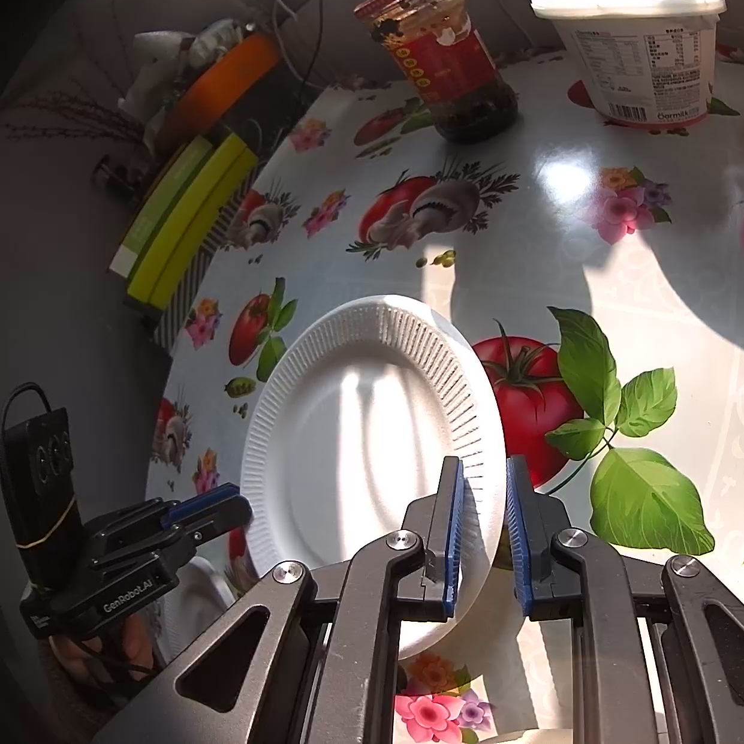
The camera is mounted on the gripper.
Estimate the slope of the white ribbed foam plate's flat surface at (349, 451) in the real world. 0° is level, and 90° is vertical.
6 deg.
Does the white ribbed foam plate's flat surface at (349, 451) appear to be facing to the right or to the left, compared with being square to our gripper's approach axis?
To the left.
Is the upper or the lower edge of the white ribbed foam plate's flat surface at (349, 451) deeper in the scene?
The upper edge.
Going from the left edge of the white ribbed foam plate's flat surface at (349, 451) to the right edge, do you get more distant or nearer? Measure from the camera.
Nearer.
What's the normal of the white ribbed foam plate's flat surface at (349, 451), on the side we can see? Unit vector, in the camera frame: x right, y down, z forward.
x=-0.69, y=-0.28, z=-0.67
